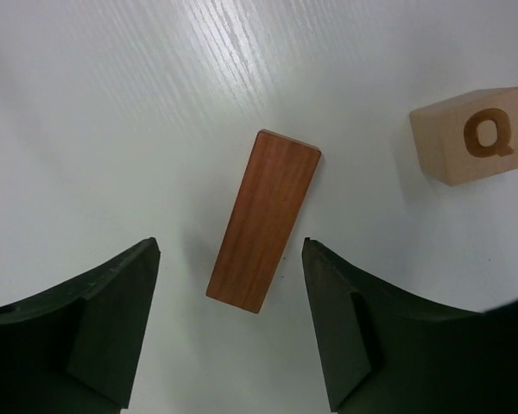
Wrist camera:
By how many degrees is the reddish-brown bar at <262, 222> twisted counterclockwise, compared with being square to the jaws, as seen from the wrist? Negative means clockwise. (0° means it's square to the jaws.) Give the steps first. Ends: upper <293, 139>; lower <231, 305>
Axis, lower to upper (right, down, forward): (0.33, -0.90, -0.30)
Fingers: (-0.03, -0.76, 0.64)
Result: -21
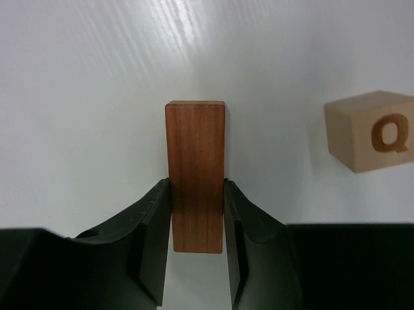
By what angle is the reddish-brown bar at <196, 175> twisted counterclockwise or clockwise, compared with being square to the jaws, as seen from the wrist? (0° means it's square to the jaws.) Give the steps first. Ends: upper <194, 101>; lower <198, 254>
Axis, lower to upper (right, down, forward): (-0.01, -0.94, -0.34)
Fingers: (0.00, -0.76, 0.65)
Result: 0 degrees.
